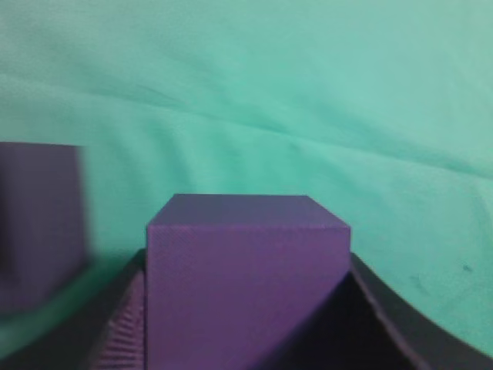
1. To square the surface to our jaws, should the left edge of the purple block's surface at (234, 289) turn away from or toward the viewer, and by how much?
Turn it 4° away from the viewer.
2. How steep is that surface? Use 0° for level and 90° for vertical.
4°.
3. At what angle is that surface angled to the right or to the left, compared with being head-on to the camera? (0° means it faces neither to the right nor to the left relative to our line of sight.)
4° right.
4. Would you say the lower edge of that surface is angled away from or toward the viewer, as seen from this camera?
Away.
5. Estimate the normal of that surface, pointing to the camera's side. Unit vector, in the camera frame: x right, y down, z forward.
[0.10, 0.11, -0.99]
